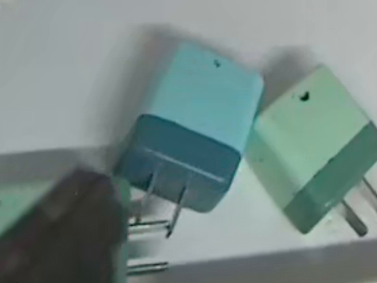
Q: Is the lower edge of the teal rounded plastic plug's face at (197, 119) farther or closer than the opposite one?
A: closer
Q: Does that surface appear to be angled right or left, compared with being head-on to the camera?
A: right
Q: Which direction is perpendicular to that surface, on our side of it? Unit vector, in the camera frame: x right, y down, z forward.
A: [0.30, -0.38, -0.88]
